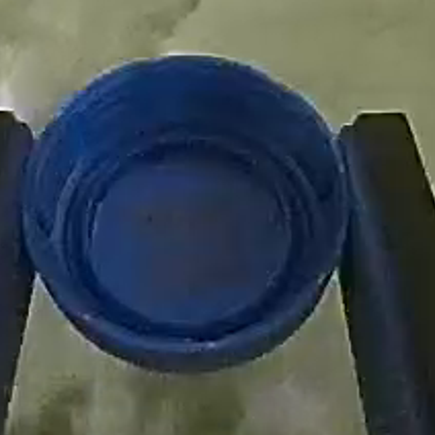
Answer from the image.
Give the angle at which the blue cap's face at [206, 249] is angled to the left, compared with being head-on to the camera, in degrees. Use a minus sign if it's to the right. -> 3
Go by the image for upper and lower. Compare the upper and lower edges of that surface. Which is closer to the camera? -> lower
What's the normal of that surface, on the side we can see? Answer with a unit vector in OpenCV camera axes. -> x=-0.05, y=-0.17, z=-0.98
